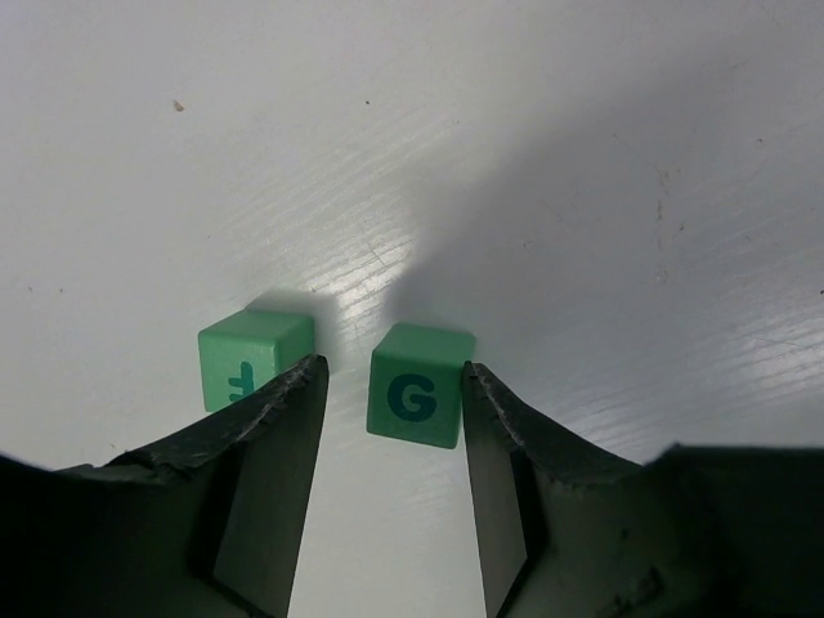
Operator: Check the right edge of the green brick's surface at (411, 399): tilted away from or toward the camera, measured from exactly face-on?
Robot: Toward the camera.
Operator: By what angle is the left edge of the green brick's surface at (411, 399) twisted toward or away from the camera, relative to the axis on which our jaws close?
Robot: Away from the camera by 8 degrees.
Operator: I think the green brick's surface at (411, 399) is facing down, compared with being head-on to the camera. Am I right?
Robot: Yes.
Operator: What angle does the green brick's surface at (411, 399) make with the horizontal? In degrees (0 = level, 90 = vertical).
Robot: 4 degrees.
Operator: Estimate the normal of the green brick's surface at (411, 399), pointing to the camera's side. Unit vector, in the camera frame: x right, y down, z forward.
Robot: x=-0.15, y=0.25, z=-0.96
